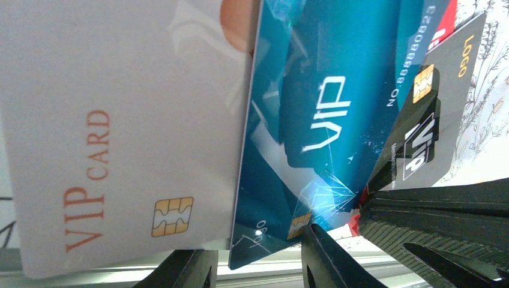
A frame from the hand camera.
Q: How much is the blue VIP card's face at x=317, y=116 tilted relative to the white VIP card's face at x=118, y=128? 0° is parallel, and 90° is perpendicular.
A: 2 degrees
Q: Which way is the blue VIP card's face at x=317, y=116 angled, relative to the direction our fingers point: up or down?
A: down
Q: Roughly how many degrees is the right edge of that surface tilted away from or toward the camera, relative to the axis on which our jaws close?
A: 28 degrees away from the camera
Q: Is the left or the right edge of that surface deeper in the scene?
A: the right edge
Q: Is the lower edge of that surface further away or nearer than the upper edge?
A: further away
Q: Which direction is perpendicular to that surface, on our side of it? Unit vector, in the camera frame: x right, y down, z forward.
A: (0.45, 0.51, -0.73)
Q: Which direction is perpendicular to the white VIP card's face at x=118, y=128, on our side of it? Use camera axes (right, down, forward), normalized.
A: (0.46, 0.48, -0.75)
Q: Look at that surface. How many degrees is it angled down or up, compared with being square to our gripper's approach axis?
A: 9 degrees down
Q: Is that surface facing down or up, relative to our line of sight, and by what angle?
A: 26 degrees down
